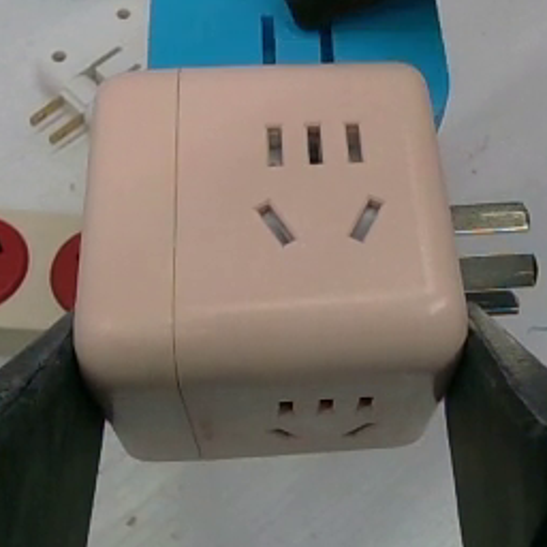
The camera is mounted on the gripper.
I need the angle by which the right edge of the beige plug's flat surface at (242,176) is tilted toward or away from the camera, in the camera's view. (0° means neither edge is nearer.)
4° toward
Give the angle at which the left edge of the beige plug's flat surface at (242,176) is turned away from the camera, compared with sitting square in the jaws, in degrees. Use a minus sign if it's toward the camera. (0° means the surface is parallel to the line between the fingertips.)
-1
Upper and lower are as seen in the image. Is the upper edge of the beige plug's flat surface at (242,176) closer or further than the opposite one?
further
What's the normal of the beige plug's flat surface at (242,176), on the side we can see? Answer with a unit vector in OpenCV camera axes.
[-0.03, -0.41, -0.91]
